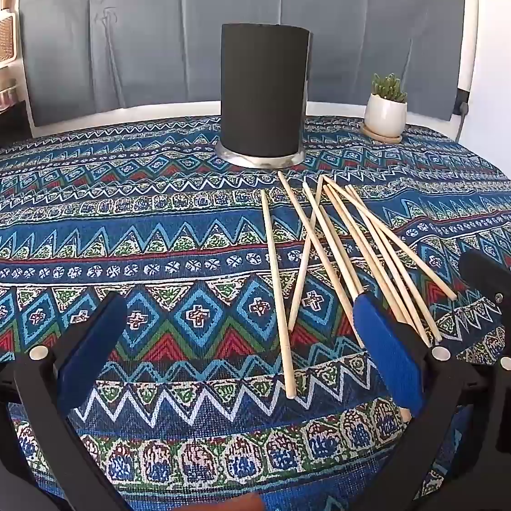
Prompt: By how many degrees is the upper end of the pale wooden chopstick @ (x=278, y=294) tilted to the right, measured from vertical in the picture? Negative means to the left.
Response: -8

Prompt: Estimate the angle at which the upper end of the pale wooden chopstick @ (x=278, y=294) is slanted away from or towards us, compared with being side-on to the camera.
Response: 46 deg away.

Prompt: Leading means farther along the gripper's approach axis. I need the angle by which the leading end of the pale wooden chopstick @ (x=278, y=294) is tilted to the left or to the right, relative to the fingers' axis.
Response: 0 deg.

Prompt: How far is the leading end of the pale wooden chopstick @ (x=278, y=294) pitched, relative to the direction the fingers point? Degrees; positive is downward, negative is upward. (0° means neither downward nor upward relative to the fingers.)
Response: -19

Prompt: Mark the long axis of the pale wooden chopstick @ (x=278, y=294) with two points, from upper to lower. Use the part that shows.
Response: (x=262, y=189) and (x=291, y=398)

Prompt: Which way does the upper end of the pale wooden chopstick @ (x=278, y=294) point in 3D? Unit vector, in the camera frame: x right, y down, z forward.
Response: [-0.06, -0.68, 0.73]

